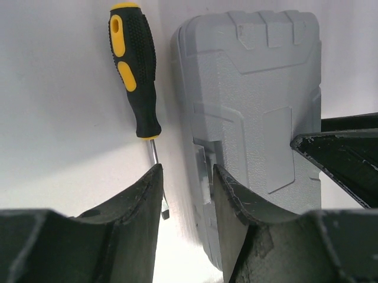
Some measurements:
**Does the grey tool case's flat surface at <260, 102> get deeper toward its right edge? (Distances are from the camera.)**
Yes

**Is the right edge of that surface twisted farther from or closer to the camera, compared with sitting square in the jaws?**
Farther

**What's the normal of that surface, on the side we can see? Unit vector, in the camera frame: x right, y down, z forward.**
[0.43, 0.16, -0.89]

